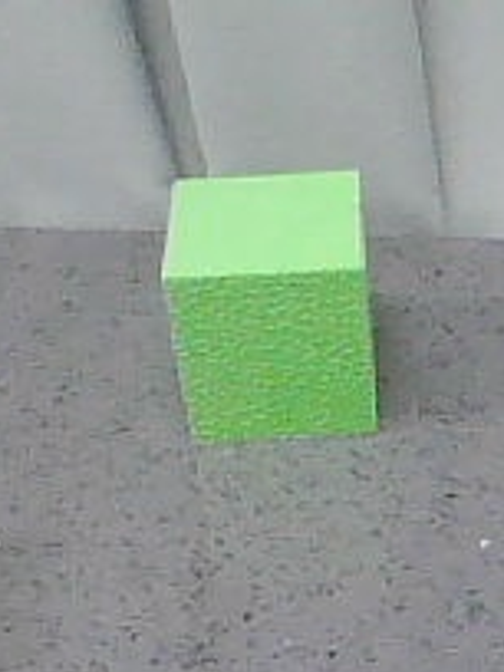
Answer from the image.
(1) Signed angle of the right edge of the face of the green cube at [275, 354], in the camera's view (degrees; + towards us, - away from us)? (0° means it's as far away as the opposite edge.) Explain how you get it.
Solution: Normal (right, down, forward): x=-0.02, y=0.55, z=-0.83
Result: 1
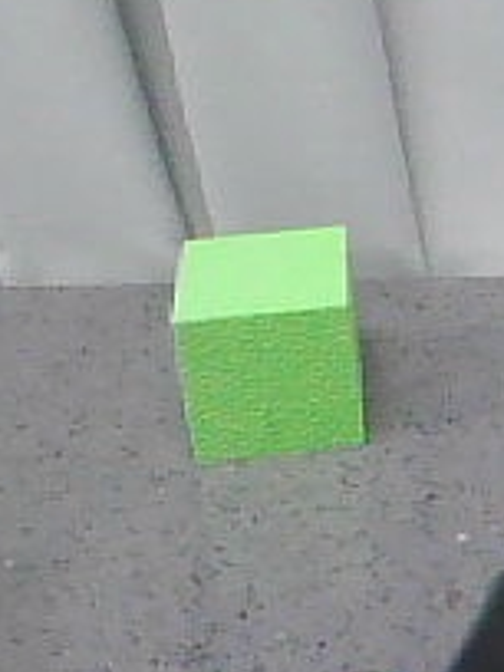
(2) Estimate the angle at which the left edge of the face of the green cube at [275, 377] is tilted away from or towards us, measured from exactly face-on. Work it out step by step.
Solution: Normal (right, down, forward): x=-0.02, y=0.53, z=-0.85
Result: 0 degrees.
